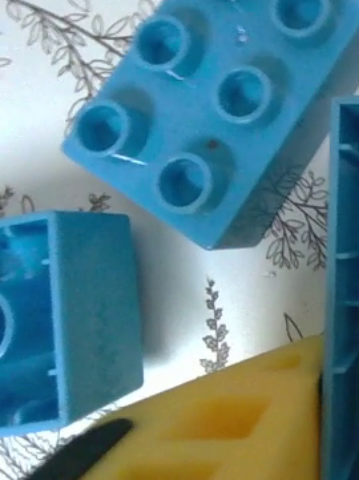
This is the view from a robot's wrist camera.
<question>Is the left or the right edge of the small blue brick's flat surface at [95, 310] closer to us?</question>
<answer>Left.</answer>
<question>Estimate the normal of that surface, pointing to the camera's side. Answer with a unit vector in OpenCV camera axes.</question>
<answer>(0.89, -0.12, -0.43)</answer>
